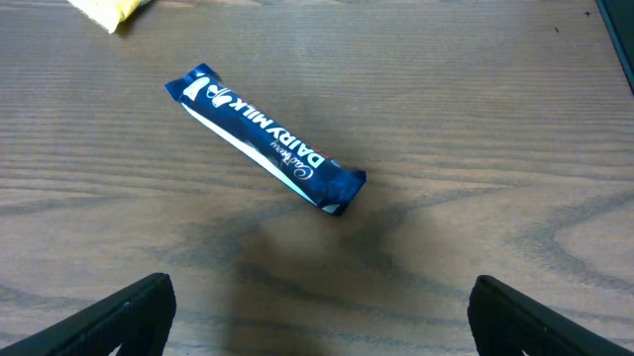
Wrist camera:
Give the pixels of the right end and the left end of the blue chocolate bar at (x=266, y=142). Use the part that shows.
(x=349, y=203) and (x=173, y=73)

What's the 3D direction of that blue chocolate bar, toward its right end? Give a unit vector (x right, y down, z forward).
x=0.78, y=0.58, z=-0.25

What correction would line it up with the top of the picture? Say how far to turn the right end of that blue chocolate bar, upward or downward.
Turn it upward by 36°.

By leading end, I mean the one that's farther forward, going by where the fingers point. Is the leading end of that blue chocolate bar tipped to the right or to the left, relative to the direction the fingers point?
To the left.

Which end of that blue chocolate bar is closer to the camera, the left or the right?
The right end.

